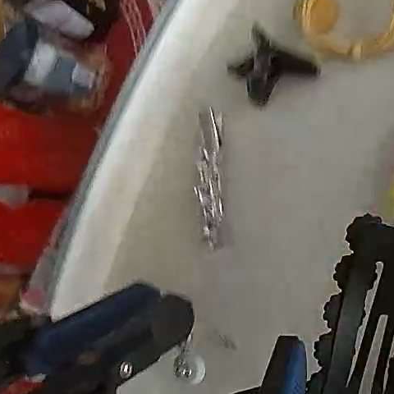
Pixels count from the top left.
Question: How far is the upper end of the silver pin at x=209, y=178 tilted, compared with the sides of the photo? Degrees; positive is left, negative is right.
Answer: 1

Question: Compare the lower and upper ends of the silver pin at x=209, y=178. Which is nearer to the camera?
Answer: Lower.

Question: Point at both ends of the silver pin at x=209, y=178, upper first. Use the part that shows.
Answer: x=209, y=107 and x=211, y=249

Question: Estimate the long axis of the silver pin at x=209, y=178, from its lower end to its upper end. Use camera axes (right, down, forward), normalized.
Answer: [-0.02, -0.98, 0.21]

